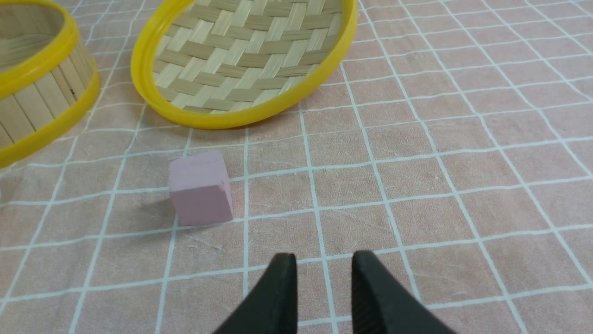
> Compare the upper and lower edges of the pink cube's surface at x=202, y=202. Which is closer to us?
The upper edge.
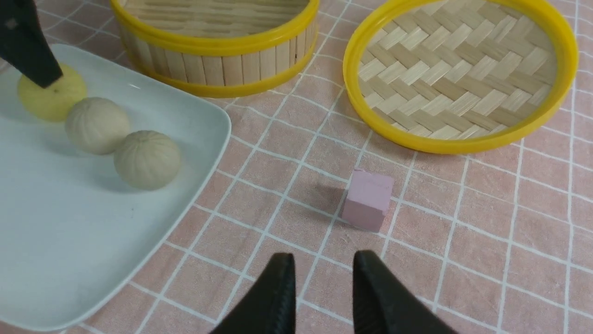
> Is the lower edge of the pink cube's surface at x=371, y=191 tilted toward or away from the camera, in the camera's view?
Toward the camera.
